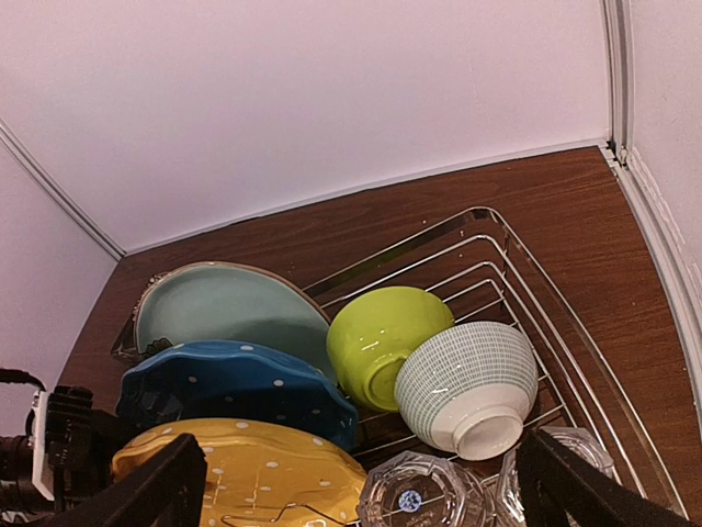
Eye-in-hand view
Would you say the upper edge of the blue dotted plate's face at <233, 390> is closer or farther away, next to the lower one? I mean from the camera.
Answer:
Closer.
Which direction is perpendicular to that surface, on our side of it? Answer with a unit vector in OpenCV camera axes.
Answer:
(0.12, 0.57, -0.81)
